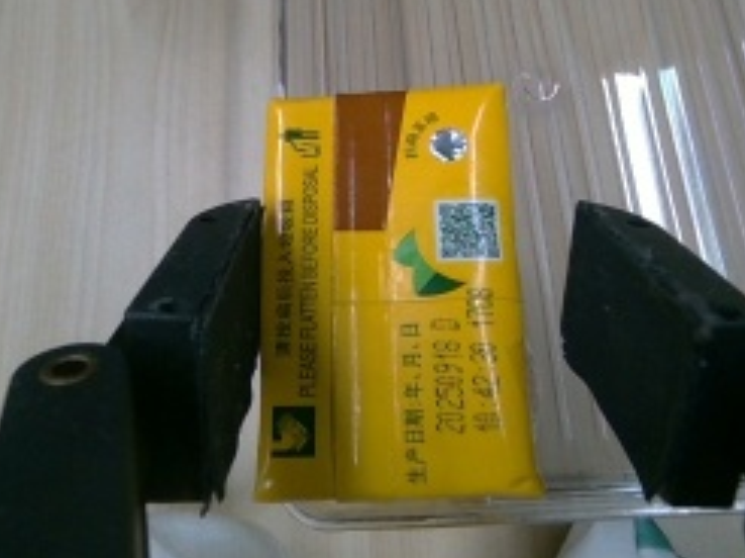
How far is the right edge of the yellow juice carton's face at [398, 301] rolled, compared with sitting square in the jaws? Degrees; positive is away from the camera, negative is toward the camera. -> -7
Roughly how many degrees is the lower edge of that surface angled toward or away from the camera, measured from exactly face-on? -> 11 deg toward the camera
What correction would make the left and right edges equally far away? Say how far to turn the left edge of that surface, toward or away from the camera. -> Turn it 2 deg toward the camera
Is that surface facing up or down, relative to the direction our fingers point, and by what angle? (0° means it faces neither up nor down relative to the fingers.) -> 37 deg up
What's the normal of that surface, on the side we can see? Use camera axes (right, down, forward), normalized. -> x=-0.08, y=-0.22, z=-0.97
